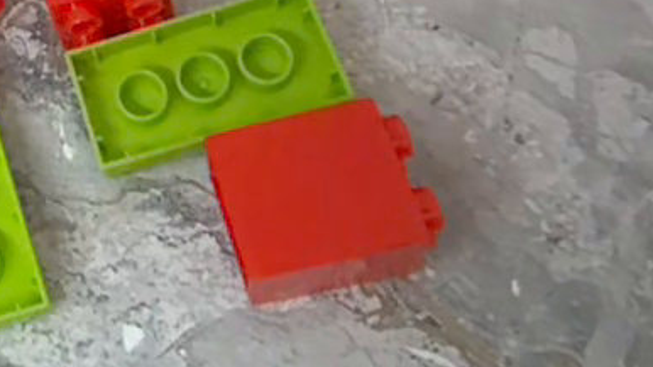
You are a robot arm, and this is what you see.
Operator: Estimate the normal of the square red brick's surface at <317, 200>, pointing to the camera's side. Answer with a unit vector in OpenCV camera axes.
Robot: x=0.05, y=-0.24, z=-0.97
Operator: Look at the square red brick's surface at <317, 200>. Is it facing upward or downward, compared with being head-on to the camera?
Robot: up
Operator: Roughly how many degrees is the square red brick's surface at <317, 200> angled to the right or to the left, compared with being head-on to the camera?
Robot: right by 3°
